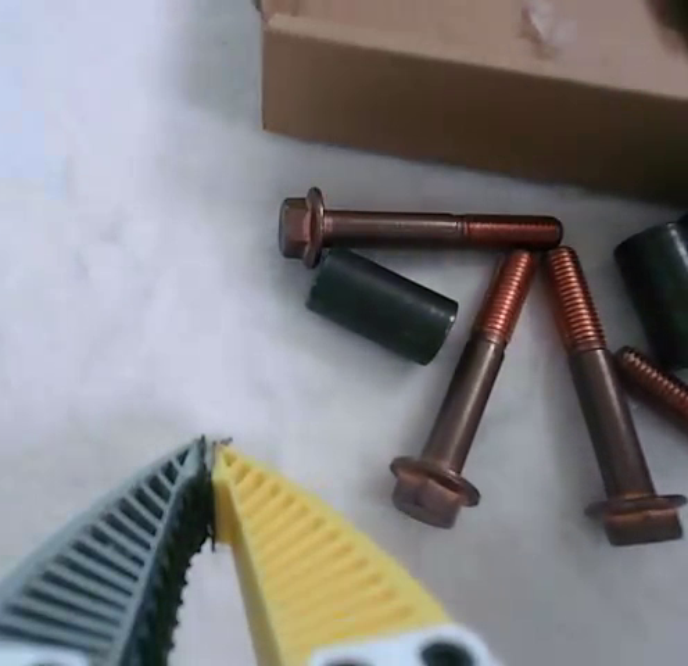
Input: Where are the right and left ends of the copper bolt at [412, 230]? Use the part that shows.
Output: [561, 234] and [279, 226]
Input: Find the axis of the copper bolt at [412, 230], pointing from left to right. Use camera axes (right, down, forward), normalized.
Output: [0.96, 0.01, 0.28]
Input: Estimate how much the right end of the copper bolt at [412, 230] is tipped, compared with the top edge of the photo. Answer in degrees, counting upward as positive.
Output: -2
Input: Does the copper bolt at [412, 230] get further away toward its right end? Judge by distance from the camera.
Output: yes
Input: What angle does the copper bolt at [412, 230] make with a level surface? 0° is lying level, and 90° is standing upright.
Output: 7°
